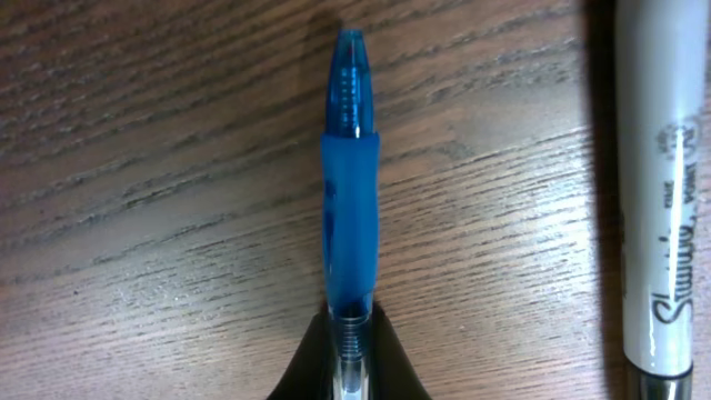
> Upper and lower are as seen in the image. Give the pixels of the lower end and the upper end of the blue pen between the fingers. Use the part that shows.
x=349, y=398 and x=350, y=30
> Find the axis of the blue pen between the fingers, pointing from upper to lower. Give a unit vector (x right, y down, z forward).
(-0.01, 0.93, 0.37)
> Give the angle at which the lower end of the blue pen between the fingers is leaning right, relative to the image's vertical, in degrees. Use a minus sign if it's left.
0
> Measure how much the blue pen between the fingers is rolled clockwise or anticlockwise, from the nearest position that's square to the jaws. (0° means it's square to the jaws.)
0°
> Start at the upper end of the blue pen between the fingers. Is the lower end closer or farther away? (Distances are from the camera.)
Farther away
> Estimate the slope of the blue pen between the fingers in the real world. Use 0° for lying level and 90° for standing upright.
6°
